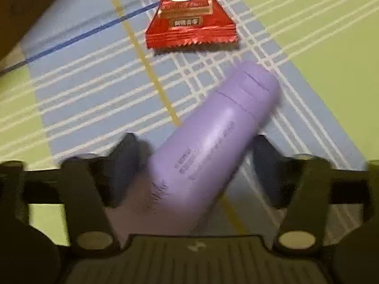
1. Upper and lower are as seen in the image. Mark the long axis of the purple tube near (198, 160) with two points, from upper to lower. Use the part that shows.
(266, 70) and (126, 246)
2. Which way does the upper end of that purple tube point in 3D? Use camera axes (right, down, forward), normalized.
(0.61, -0.77, 0.18)
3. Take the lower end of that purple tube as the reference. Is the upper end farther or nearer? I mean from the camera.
farther
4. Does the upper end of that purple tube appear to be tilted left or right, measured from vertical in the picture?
right
